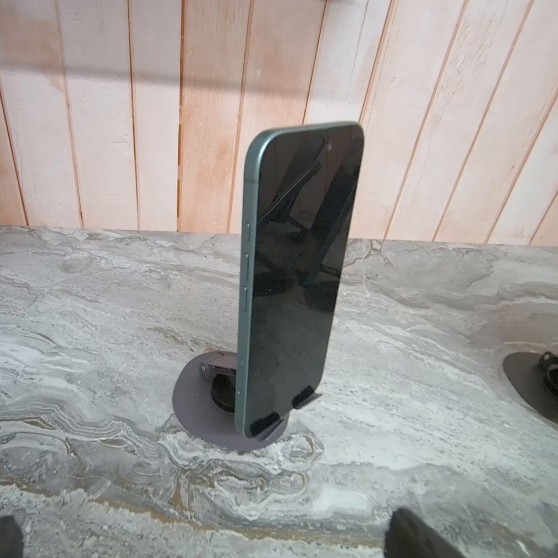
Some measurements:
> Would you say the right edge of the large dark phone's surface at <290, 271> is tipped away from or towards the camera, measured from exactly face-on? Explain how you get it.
Normal (right, down, forward): [0.75, 0.33, -0.58]
Result: Away.
